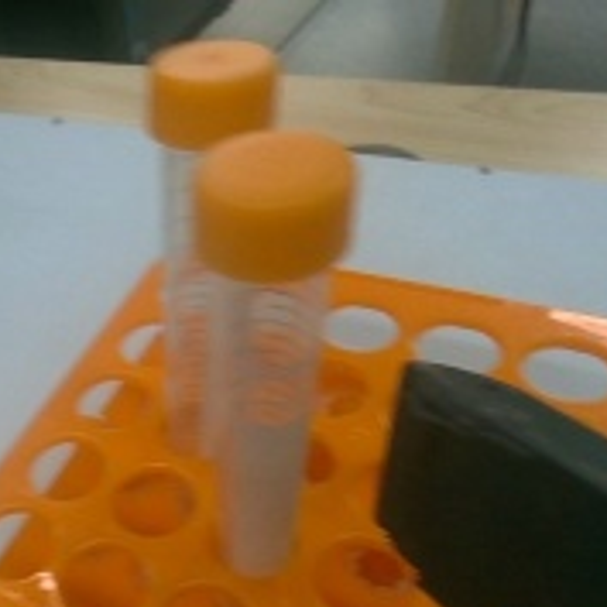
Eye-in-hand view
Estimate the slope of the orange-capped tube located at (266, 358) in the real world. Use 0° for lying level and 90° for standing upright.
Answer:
87 degrees
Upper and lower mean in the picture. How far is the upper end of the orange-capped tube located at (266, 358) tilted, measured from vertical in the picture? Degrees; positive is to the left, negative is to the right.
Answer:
-4
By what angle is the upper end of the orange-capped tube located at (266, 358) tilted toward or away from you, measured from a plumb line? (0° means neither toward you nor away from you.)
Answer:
1 degree away
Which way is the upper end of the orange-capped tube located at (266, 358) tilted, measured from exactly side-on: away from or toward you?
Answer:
toward
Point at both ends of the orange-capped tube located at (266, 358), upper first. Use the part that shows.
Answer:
(280, 131) and (252, 575)
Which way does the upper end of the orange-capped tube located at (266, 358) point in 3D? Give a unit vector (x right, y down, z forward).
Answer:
(0.06, -0.77, -0.64)
